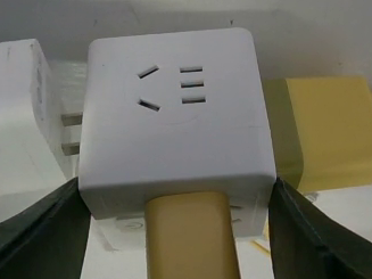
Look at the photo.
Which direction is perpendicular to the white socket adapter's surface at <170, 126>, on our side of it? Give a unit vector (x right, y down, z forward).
[-0.05, -0.52, -0.86]
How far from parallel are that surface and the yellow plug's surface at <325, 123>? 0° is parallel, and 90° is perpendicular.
6°.
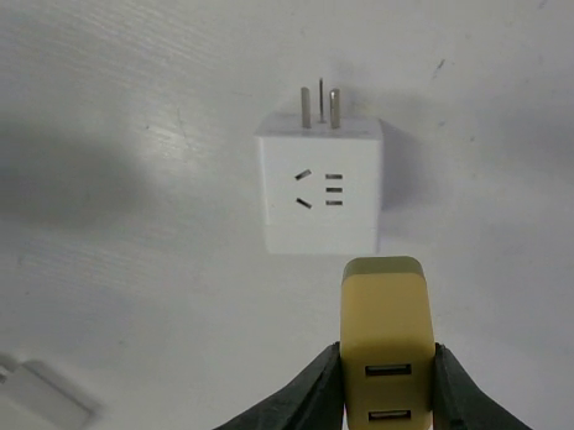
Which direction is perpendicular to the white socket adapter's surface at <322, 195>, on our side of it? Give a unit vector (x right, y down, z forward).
[-0.12, 0.35, -0.93]
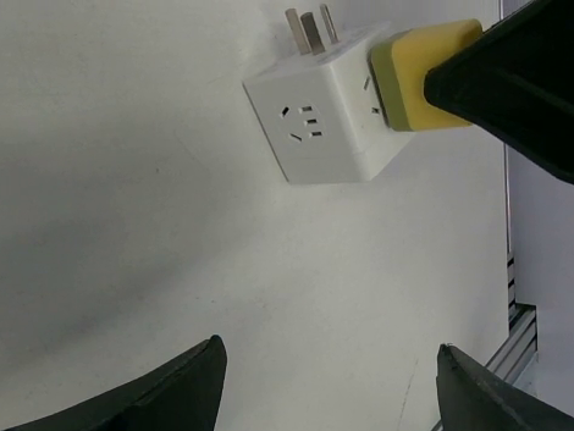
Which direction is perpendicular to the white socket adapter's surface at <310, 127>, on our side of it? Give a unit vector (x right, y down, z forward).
[-0.59, 0.56, -0.58]
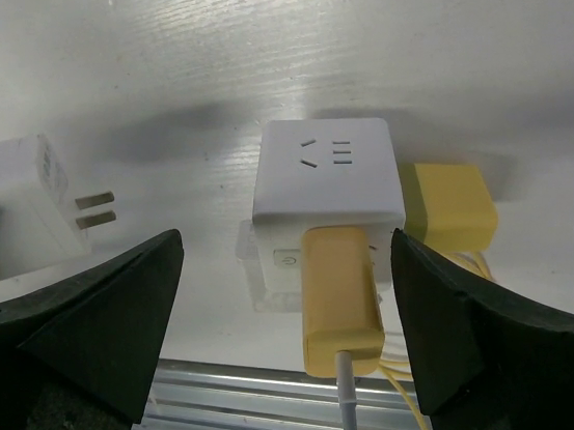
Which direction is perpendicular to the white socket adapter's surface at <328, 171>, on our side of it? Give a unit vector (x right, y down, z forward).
[-0.05, -0.60, -0.80]
